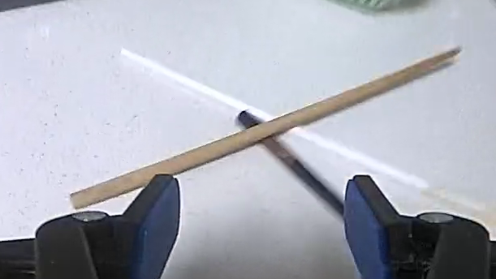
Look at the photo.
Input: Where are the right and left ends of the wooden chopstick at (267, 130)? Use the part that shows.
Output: (462, 52) and (70, 201)
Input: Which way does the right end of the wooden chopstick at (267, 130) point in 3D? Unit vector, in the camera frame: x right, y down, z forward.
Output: x=0.84, y=-0.32, z=0.44
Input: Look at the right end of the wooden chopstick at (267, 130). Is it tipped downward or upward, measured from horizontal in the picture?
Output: up
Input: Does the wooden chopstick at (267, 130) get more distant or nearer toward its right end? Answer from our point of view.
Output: more distant
